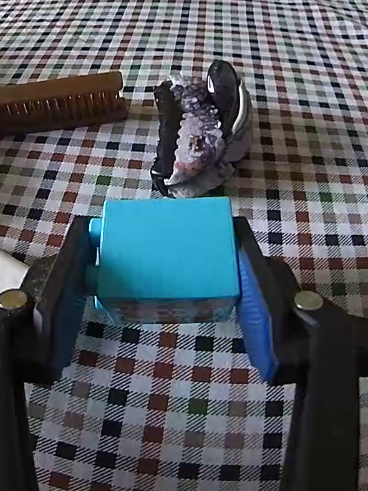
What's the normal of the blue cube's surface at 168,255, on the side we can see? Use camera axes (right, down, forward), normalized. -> (0.00, -0.43, -0.90)
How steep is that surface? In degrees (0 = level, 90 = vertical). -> 5°
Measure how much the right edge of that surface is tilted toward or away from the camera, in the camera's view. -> toward by 2°
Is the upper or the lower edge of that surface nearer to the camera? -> lower
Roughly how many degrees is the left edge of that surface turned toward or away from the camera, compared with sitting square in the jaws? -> away by 4°
